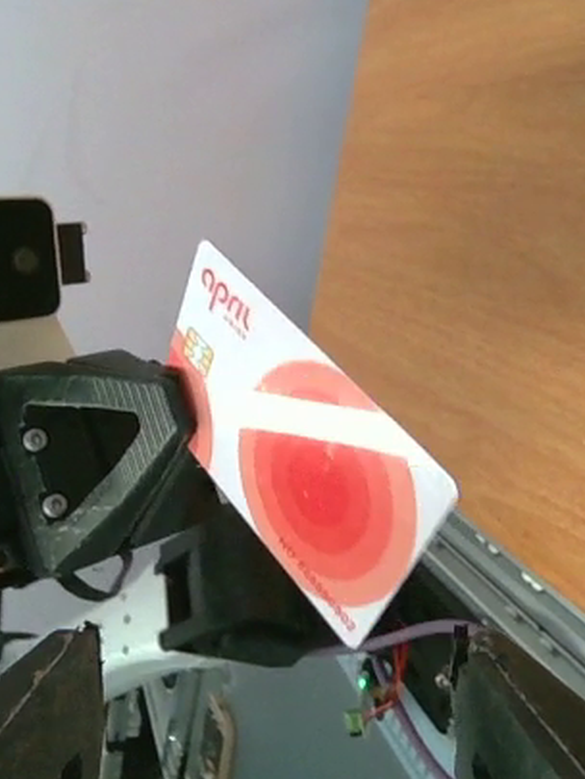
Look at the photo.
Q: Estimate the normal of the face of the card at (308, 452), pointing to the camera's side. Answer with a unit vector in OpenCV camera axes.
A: [-0.75, 0.17, -0.64]
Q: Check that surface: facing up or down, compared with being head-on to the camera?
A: Down
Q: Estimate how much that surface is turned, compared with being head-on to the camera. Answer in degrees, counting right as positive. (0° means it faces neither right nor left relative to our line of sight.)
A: -49
